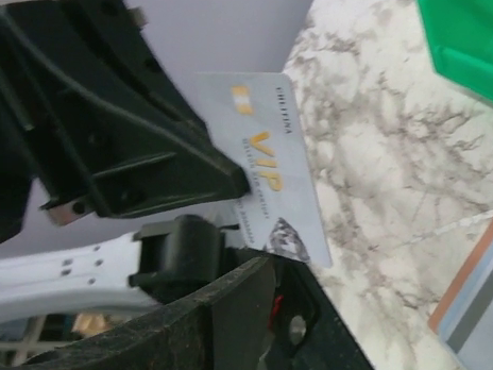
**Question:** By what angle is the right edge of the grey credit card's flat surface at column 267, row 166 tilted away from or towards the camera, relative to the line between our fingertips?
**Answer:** Towards the camera by 29°.

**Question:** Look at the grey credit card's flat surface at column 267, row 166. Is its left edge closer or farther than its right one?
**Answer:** Farther.

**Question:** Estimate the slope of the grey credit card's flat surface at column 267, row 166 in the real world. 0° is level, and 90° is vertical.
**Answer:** 42°.

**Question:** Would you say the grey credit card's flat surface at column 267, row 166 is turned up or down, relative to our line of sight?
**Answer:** Down.

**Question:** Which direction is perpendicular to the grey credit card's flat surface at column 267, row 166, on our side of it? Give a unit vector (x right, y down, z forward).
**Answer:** (-0.71, 0.42, -0.57)

